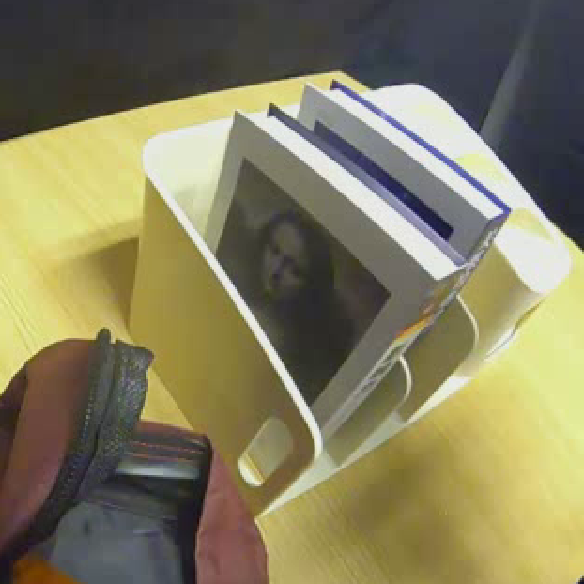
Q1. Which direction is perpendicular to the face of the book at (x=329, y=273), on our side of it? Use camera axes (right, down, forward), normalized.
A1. x=-0.74, y=0.24, z=-0.63

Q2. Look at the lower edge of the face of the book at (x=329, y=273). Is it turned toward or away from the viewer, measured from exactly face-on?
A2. Away

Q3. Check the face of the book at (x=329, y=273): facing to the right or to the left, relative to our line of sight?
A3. Left

